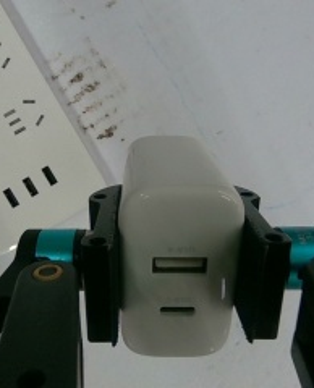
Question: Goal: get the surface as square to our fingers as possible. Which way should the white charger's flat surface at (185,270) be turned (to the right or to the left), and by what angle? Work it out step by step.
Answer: Normal (right, down, forward): [0.10, 0.30, -0.95]
Fingers: [-0.07, -0.31, 0.95]
Result: turn it 2 degrees left

